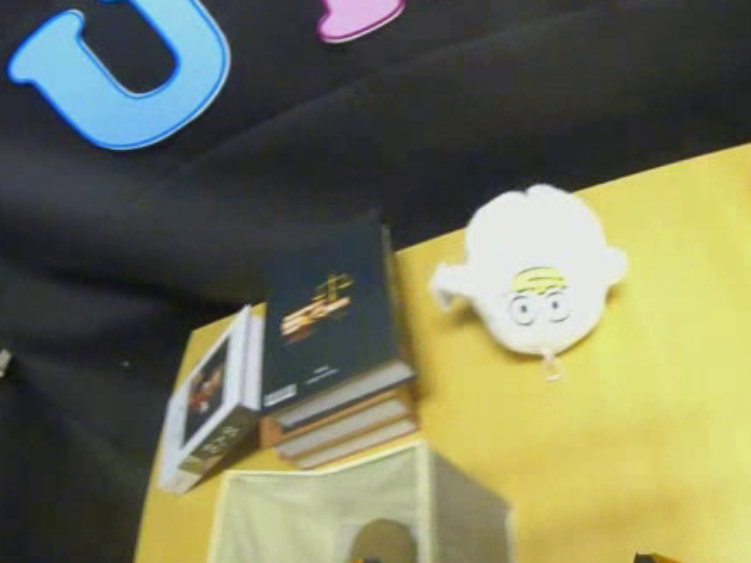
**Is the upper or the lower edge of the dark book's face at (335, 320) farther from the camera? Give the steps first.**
Normal (right, down, forward): x=-0.49, y=-0.65, z=-0.58
Result: the upper edge

